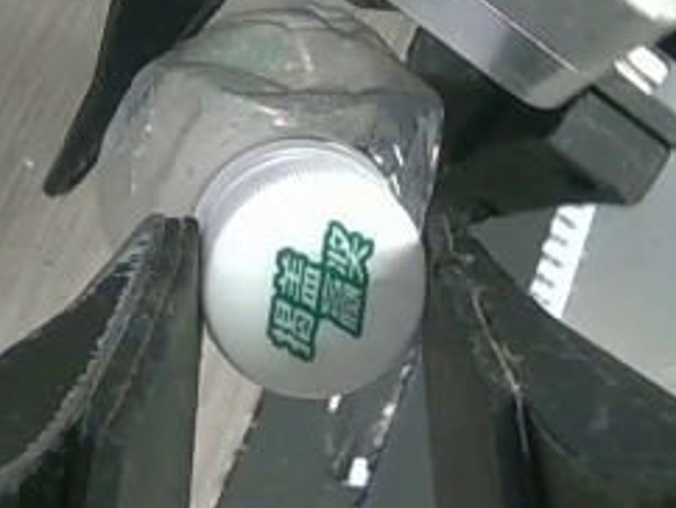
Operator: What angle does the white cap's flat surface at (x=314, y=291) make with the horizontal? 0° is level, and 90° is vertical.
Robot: 32 deg.
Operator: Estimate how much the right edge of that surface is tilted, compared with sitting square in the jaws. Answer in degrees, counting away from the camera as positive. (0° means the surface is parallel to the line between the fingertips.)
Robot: 5
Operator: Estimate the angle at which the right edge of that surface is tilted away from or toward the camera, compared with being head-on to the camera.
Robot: 5 deg away from the camera.
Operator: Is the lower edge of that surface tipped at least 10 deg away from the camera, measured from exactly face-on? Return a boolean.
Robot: True
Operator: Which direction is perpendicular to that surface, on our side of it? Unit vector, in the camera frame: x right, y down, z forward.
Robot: (0.10, 0.30, -0.95)
